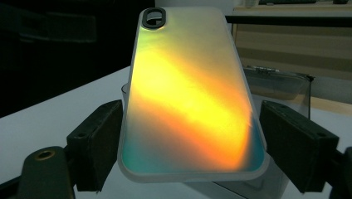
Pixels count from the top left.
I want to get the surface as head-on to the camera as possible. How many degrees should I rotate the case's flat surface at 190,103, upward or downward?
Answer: Turn it down by 32 degrees.
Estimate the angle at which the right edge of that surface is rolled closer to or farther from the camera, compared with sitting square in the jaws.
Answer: 0 degrees.
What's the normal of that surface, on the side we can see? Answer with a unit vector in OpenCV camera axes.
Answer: (0.01, -0.54, -0.84)
